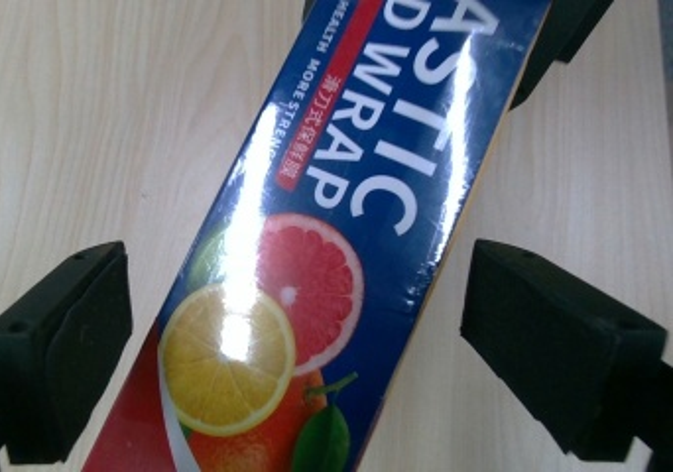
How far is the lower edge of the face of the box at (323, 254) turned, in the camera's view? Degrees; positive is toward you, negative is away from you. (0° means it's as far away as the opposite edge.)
6
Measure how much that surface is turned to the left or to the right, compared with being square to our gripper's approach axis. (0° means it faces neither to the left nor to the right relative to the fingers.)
7° left
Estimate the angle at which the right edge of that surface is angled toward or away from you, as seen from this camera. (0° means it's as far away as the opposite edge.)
3° away
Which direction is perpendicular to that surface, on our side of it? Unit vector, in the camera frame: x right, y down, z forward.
[0.07, -0.15, -0.99]
